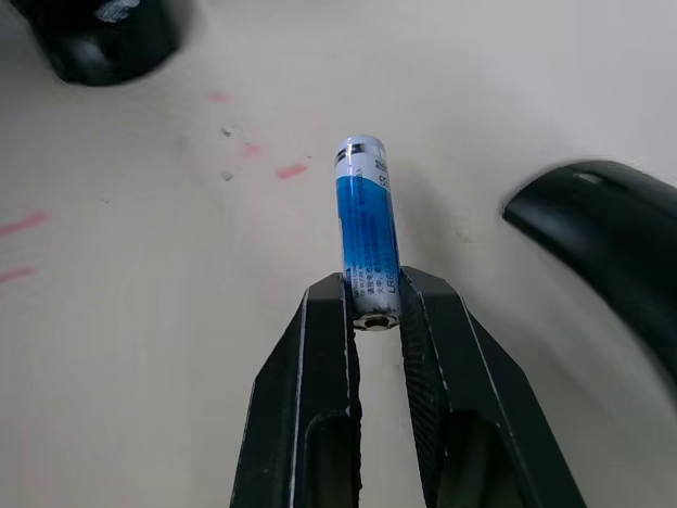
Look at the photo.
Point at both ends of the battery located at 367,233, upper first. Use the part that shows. 356,135 and 378,329
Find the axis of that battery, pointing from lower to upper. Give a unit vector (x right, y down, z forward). (-0.07, -0.88, 0.47)
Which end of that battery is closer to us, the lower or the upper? the lower end
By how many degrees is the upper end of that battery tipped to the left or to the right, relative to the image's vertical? to the left by 6°
